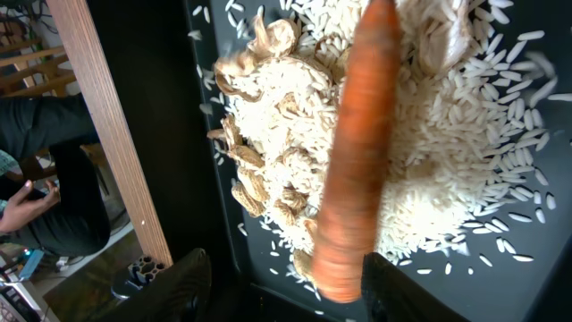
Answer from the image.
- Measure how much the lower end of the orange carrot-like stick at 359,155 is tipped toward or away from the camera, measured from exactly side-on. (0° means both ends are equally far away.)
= away from the camera by 30 degrees
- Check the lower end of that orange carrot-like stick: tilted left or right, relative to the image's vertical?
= left
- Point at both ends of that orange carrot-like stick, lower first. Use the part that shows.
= 333,300 and 386,0
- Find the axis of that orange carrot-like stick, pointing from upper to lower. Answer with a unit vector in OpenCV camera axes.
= [-0.05, 0.90, 0.44]
